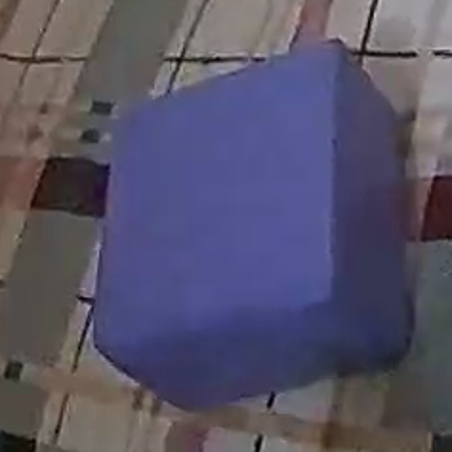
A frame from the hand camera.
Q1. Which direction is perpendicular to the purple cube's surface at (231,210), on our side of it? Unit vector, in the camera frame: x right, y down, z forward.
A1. (-0.56, -0.41, -0.72)

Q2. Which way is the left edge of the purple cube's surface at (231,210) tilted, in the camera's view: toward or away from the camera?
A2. Away

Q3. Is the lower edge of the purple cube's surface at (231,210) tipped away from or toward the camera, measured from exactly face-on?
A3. Toward

